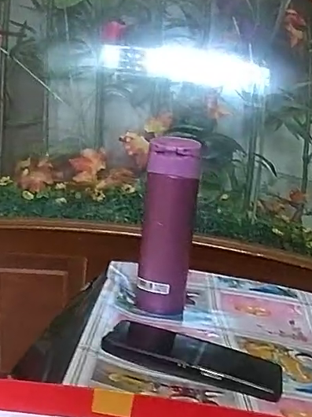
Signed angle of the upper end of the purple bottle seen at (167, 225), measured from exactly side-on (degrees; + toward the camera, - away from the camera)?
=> 7
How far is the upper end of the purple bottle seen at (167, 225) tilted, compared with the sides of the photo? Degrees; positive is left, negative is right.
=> -7
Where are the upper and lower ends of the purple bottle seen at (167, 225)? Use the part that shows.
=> (176, 136) and (155, 314)
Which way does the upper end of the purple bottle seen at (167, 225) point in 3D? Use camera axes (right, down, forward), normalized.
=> (0.12, -0.99, -0.08)
